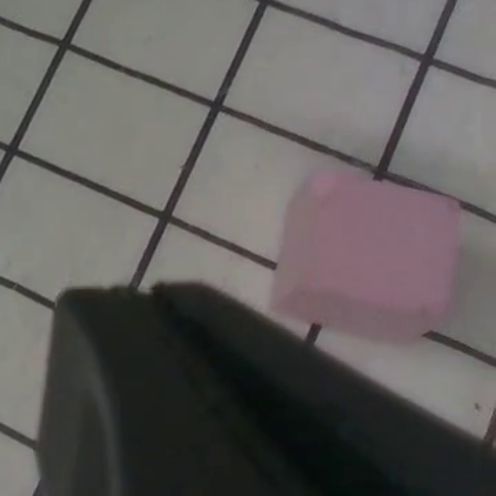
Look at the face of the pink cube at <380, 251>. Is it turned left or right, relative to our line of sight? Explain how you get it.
Normal (right, down, forward): (0.19, -0.24, -0.95)
Result: right
